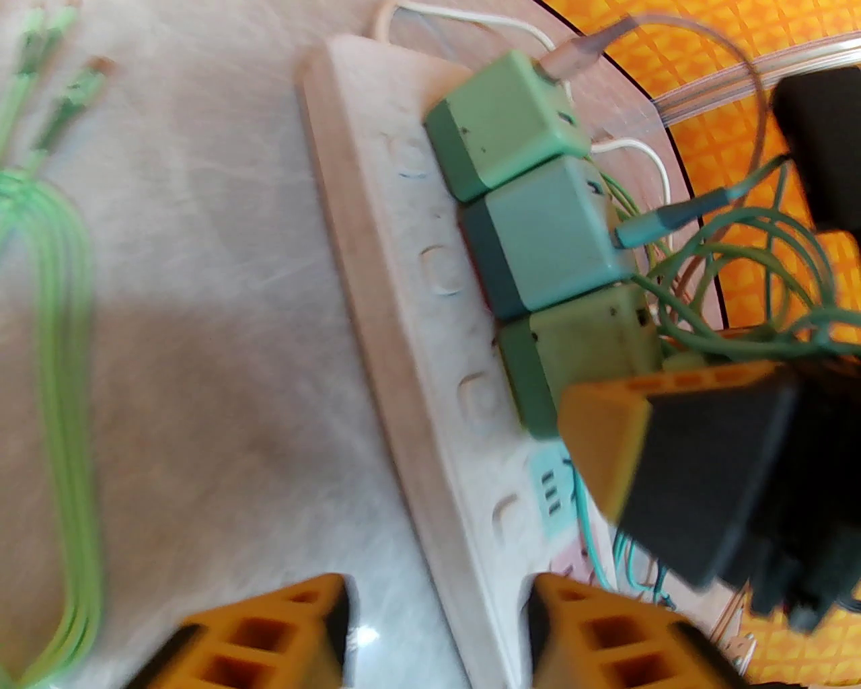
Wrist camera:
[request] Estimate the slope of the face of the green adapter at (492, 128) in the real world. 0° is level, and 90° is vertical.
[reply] 82°
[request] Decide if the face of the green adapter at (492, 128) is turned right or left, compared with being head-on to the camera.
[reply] Left
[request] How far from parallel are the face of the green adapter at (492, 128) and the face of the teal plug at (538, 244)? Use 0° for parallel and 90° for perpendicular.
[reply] 1°
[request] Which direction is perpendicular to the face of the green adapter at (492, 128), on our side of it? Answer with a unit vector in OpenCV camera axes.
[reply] [-0.65, 0.16, -0.75]
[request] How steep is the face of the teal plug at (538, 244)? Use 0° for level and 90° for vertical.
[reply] 81°
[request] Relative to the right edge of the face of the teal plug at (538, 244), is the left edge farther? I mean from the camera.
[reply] Yes
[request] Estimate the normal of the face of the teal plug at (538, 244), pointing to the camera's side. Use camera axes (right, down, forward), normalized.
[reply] [-0.63, 0.18, -0.75]
